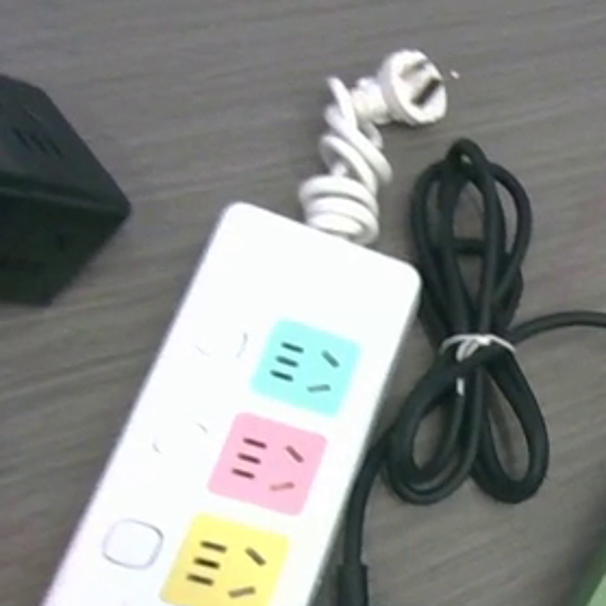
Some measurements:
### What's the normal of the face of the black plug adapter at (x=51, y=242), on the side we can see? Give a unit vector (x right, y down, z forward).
[0.50, 0.76, -0.42]

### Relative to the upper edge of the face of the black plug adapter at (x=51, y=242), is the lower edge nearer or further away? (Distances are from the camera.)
Further away

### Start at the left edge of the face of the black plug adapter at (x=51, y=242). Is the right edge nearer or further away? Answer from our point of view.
Further away

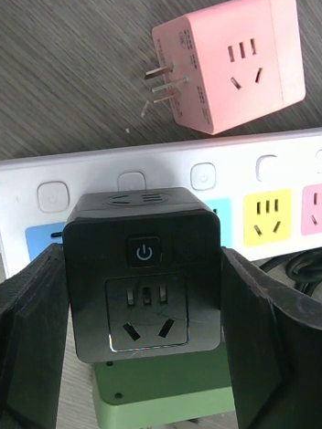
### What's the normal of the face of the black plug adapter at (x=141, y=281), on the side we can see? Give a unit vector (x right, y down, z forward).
[0.12, 0.19, -0.97]

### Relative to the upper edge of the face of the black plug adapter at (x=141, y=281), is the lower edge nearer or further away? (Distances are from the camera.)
Further away

